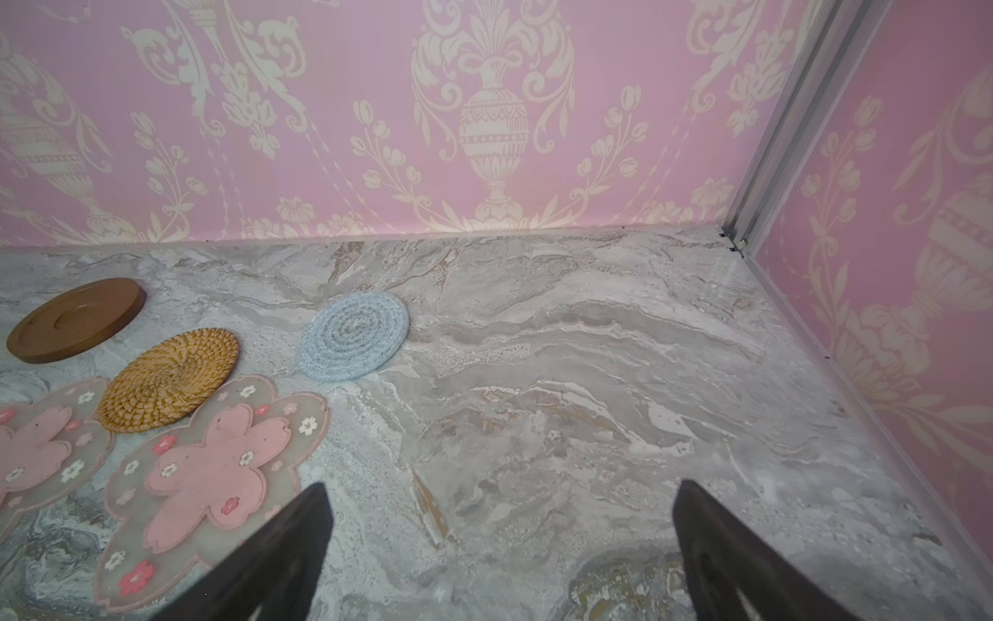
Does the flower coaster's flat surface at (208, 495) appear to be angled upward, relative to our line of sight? yes
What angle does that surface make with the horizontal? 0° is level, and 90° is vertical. 1°
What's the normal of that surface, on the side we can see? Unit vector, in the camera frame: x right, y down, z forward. (-0.05, -0.70, -0.71)
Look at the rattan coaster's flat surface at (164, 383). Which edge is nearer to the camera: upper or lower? the lower edge
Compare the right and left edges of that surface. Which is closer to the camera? the right edge
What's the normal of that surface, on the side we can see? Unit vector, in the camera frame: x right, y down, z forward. (-0.07, -0.72, -0.69)
